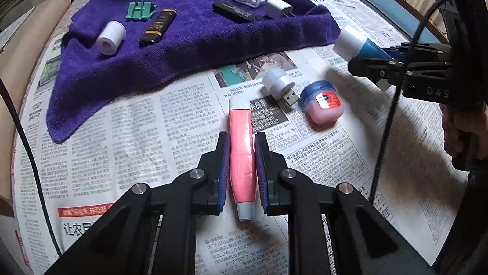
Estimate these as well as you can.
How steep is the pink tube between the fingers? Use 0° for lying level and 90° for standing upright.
5 deg
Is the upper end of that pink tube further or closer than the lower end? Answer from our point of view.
Further
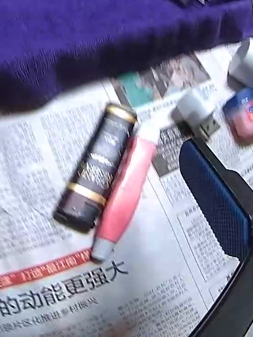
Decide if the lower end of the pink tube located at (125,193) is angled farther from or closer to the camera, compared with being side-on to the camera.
Closer
